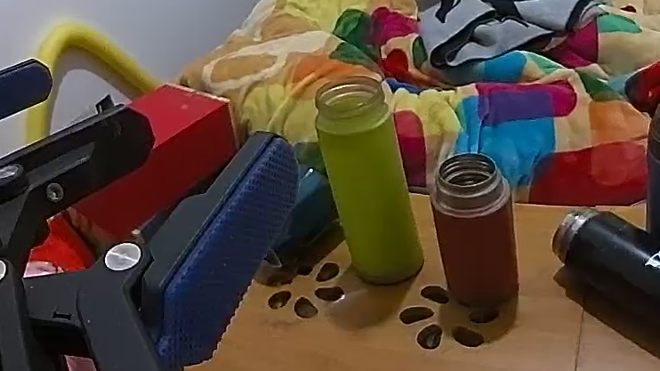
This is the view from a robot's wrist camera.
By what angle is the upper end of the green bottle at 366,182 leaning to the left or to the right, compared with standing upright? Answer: 0°
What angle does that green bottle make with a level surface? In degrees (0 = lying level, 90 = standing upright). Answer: 86°
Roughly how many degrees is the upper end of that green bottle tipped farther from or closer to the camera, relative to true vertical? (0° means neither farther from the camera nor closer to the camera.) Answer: 4° farther from the camera
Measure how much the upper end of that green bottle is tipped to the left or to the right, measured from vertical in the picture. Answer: 13° to the left
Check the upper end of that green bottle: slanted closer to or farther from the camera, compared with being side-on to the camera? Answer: Closer to the camera
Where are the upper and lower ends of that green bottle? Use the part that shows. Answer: 345,79 and 392,283
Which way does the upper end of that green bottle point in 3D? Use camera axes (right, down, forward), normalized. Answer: x=-0.20, y=-0.82, z=-0.53
